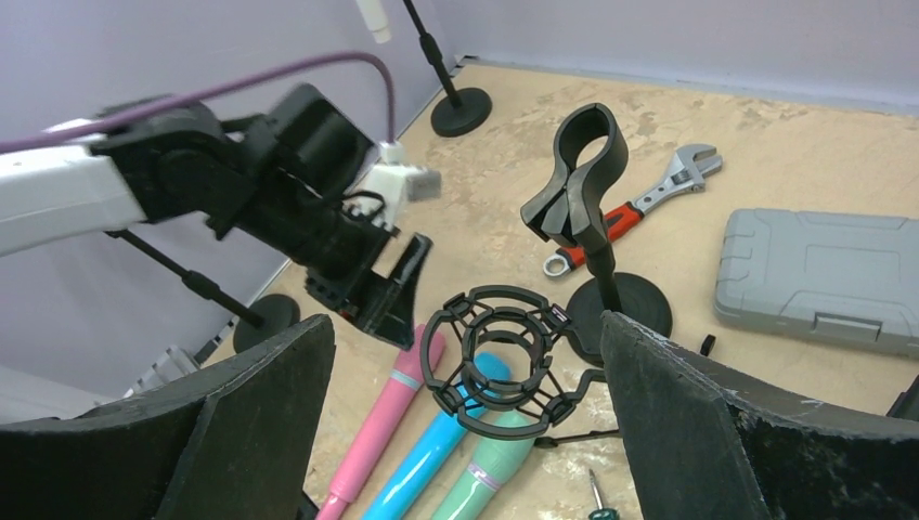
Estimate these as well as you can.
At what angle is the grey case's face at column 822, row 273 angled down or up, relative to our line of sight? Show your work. Normal (right, down, forward): (-0.38, -0.54, -0.75)
Result: 32° up
